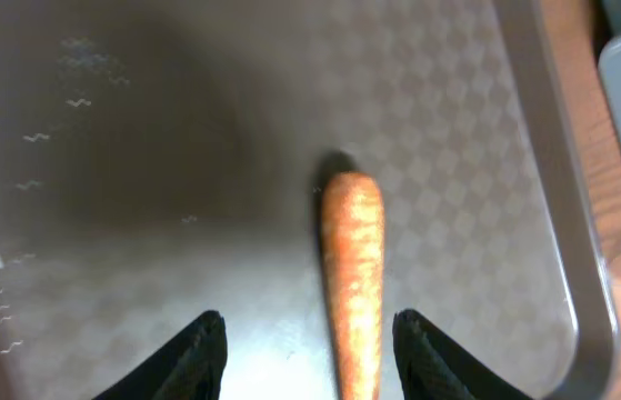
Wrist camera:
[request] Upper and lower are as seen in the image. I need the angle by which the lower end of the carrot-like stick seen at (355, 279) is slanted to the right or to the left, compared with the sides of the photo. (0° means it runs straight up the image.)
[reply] to the right by 3°
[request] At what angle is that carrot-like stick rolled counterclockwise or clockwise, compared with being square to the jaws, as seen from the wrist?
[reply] counterclockwise by 4°
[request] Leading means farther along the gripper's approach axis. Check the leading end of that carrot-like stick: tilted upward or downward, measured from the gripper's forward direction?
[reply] upward
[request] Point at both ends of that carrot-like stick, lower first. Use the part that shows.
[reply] (361, 399) and (349, 172)
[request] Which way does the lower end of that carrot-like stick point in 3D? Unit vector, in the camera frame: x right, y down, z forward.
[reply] (0.06, 1.00, 0.06)
